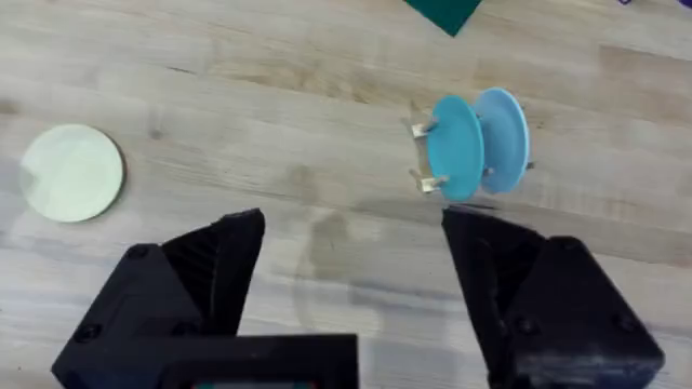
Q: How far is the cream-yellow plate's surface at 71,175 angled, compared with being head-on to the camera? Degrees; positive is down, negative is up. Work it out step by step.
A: Normal (right, down, forward): (0.03, -0.06, -1.00)
Result: -7
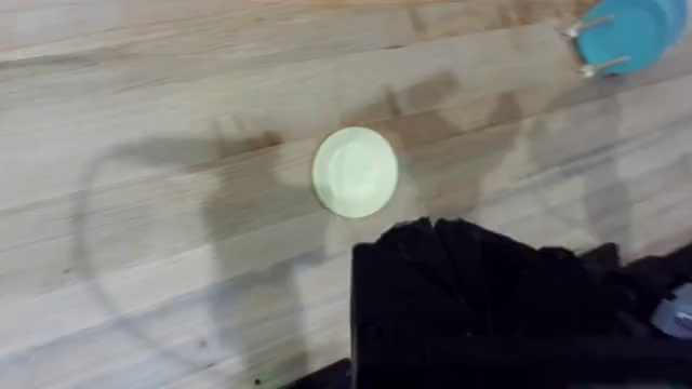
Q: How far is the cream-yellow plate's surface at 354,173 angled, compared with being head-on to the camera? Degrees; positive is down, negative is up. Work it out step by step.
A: Normal (right, down, forward): (0.32, 0.06, -0.95)
Result: 1
